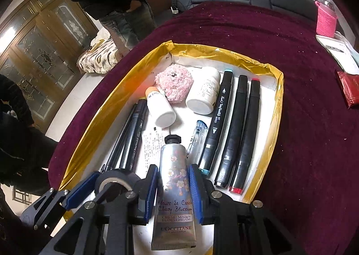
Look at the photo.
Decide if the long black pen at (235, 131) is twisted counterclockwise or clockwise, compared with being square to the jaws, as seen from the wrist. CW
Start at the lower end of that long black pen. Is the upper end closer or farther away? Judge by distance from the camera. farther away
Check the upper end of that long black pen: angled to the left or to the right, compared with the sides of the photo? right
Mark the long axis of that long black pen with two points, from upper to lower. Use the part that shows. (243, 75) and (219, 186)
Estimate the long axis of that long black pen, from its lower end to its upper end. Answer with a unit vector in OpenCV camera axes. (0.35, -0.87, 0.34)
